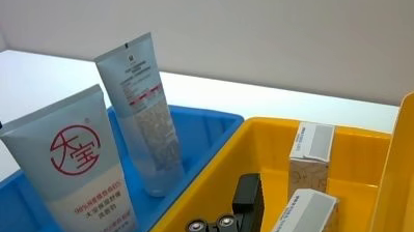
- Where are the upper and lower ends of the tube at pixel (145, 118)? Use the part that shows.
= (120, 37) and (169, 194)
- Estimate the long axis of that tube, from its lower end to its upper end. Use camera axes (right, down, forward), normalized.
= [-0.14, -0.80, -0.58]
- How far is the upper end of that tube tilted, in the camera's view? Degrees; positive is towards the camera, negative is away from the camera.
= 35
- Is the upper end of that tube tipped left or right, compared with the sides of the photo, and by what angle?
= 17 deg left
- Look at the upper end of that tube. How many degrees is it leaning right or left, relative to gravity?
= 0 deg
